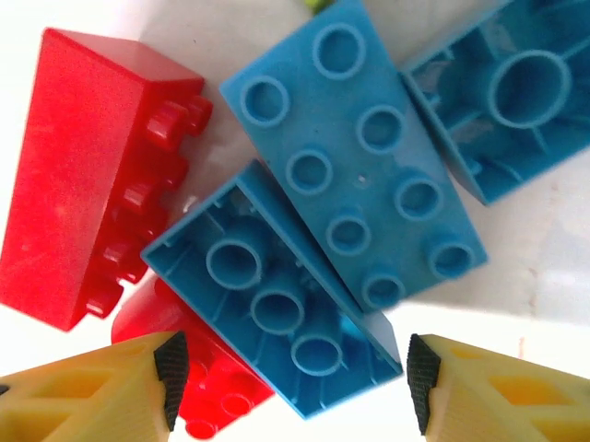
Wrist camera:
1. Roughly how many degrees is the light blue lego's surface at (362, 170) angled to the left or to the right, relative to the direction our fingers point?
To the left by 5 degrees.
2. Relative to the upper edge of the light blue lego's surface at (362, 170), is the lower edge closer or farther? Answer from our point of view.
Farther.
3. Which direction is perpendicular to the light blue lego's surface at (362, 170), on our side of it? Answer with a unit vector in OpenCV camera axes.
x=-0.09, y=0.37, z=-0.93
